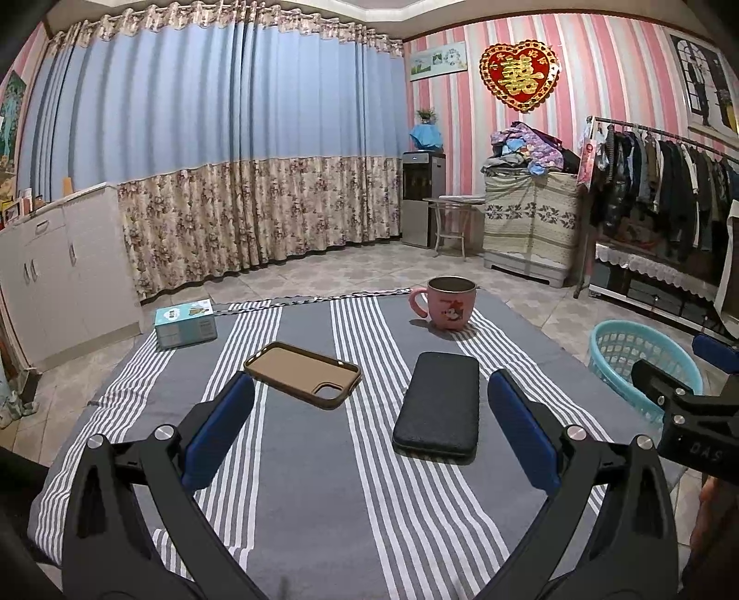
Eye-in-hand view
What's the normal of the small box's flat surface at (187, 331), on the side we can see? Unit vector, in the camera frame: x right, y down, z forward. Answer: (0.58, 0.28, -0.76)
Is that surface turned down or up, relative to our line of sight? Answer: Down
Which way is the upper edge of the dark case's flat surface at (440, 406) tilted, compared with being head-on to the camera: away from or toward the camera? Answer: Away
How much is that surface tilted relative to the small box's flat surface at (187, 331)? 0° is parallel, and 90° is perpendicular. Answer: 88 deg
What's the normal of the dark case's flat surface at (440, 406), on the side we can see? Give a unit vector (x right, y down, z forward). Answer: (-0.03, -0.92, -0.40)
